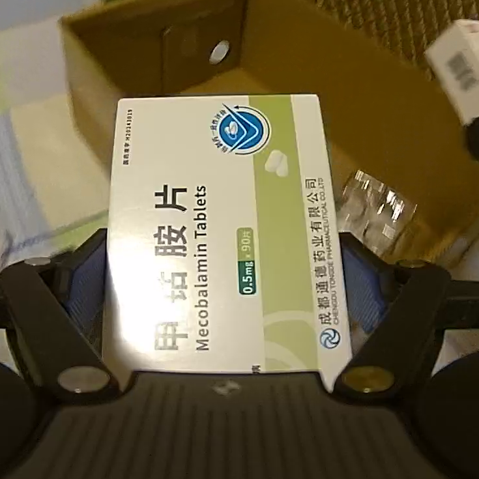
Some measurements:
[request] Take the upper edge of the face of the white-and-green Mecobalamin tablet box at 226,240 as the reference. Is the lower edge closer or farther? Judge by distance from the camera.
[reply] closer
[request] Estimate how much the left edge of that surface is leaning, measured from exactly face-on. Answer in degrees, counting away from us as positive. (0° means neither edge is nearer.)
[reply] -1
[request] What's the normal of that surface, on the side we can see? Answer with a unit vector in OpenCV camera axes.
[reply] x=0.03, y=-0.30, z=-0.95
